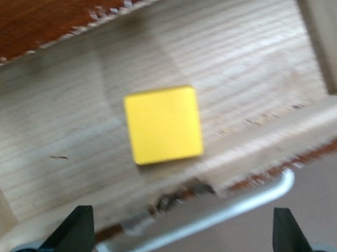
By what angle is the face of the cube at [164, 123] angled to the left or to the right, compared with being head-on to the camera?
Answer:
left by 6 degrees
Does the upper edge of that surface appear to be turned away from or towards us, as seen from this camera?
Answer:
towards
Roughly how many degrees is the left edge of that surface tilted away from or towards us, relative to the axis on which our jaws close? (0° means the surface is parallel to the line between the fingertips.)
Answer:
towards by 1 degree
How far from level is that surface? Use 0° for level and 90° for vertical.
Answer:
3 degrees
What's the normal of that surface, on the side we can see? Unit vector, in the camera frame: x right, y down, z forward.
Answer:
(-0.09, 0.17, -0.98)
